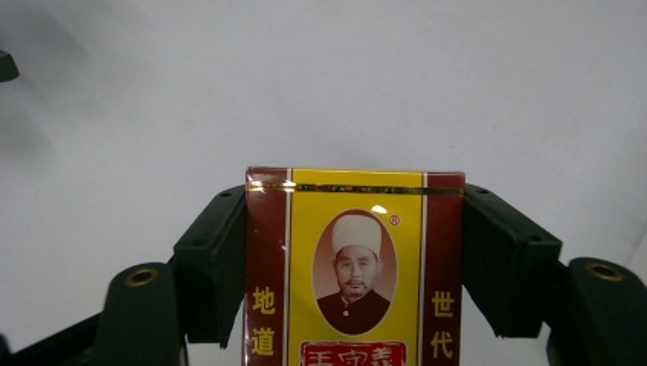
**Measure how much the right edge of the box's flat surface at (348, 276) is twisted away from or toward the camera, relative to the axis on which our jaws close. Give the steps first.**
Normal (right, down, forward): (0.03, -0.05, -1.00)
Line between the fingertips: (1.00, 0.01, 0.01)
Result: Away by 1°.

